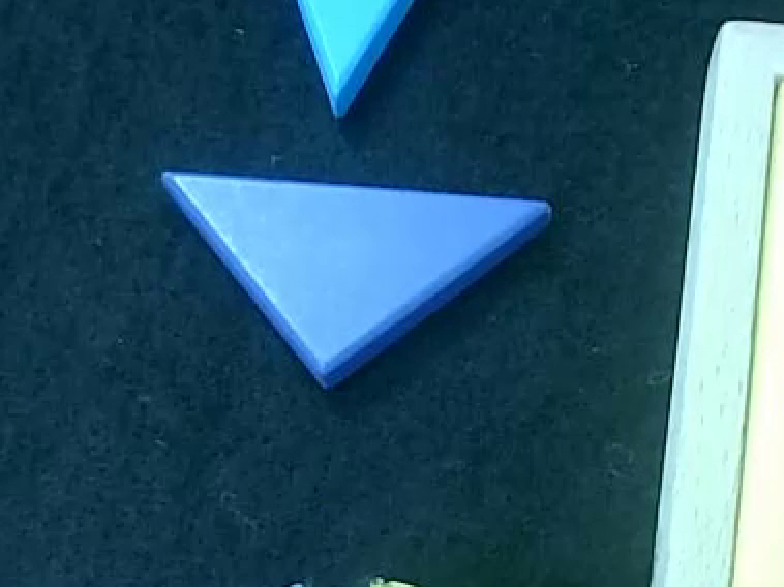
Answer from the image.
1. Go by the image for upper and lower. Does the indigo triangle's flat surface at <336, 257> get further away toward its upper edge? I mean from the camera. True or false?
True.
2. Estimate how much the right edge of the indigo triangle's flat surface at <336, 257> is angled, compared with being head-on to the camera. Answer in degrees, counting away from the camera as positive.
-7
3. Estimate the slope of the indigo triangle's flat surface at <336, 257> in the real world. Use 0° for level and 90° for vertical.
1°.
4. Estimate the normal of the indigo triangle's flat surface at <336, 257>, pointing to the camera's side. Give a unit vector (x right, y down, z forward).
[-0.06, -0.40, -0.91]
